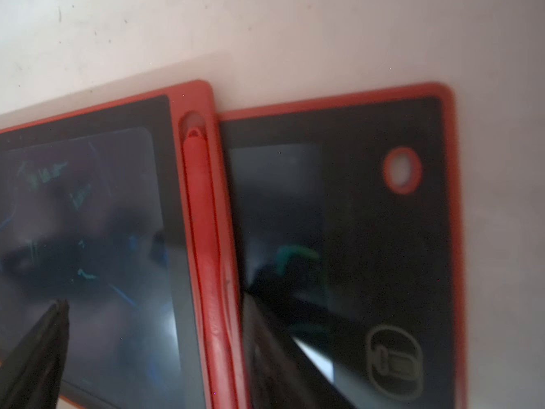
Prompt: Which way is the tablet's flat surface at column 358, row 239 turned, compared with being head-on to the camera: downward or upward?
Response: Down.

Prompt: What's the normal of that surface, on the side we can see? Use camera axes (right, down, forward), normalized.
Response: x=-0.12, y=0.27, z=-0.96

